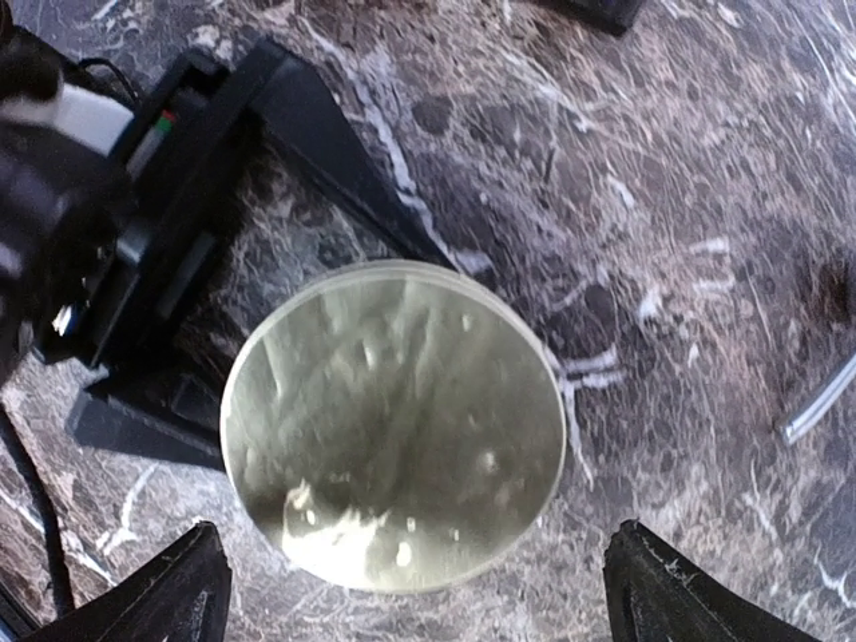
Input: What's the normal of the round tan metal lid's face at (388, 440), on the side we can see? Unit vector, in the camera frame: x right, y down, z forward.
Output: (0.02, 0.09, -1.00)
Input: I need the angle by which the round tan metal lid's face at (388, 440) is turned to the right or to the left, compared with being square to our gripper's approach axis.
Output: 0°
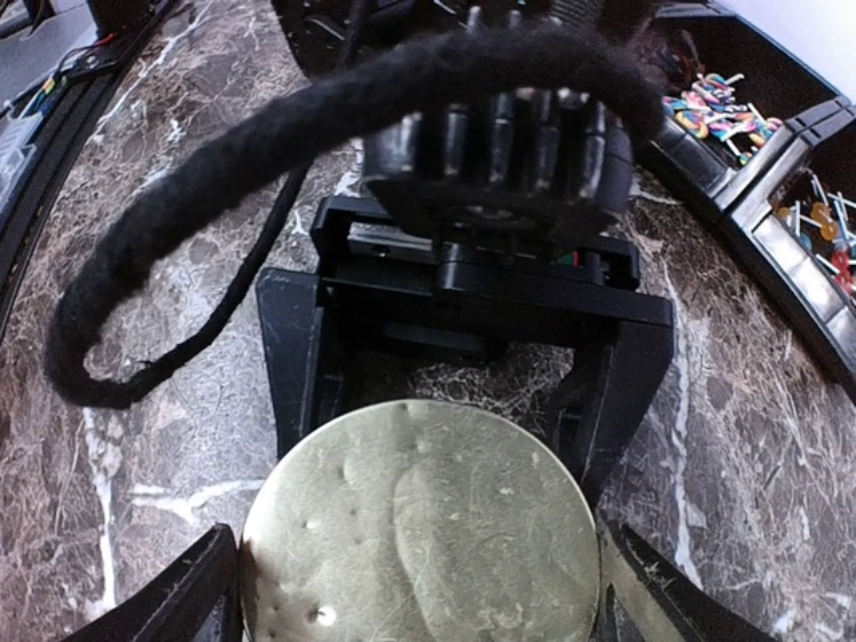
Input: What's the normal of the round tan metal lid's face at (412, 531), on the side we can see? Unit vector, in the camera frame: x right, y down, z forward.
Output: (0.03, -0.44, -0.90)
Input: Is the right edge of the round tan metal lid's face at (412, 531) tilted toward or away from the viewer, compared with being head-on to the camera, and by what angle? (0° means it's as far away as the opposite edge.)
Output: 0°
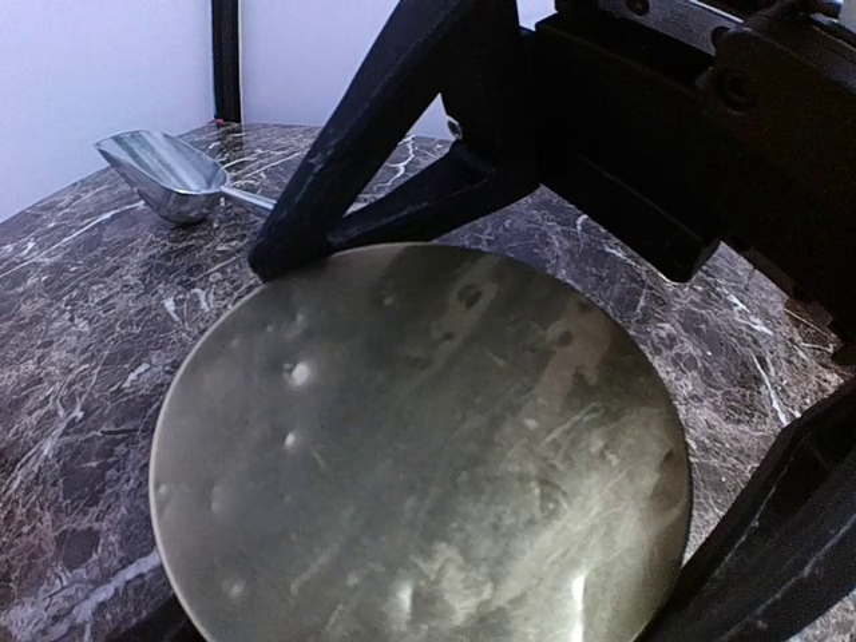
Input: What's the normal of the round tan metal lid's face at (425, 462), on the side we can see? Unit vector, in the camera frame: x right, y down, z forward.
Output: (0.02, -0.63, -0.78)
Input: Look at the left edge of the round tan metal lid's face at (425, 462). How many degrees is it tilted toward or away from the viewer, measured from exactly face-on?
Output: 1° toward
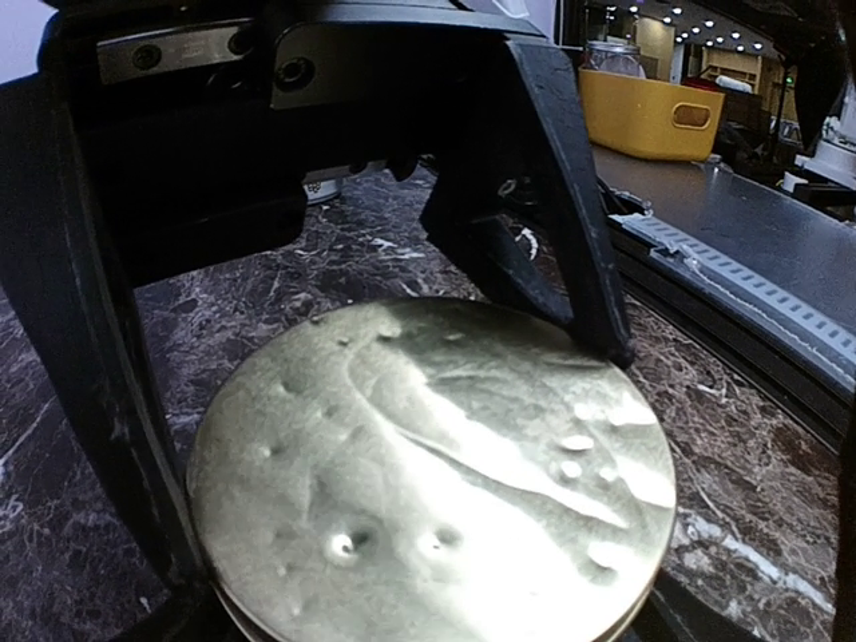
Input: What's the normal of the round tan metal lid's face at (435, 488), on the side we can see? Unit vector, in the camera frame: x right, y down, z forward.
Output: (0.02, -0.80, -0.60)
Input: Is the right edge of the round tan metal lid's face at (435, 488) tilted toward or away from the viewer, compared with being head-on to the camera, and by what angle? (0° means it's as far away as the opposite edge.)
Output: 3° away
